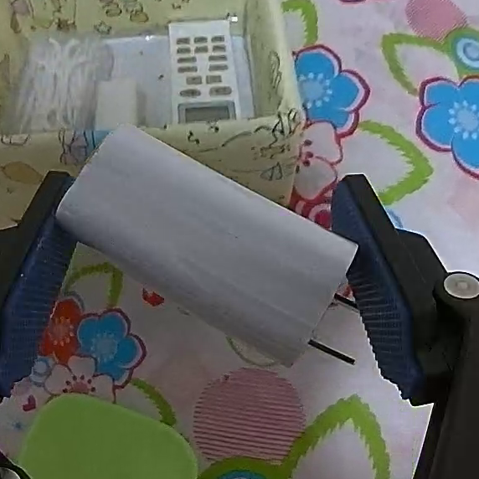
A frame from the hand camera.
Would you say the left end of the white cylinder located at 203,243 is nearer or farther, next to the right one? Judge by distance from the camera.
farther

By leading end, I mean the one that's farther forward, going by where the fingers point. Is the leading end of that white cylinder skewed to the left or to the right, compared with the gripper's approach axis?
left

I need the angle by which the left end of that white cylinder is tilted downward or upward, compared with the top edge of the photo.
up by 32°

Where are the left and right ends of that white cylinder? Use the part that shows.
85,164 and 326,315

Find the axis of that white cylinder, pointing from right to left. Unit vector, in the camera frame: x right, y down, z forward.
x=-0.84, y=-0.52, z=0.14

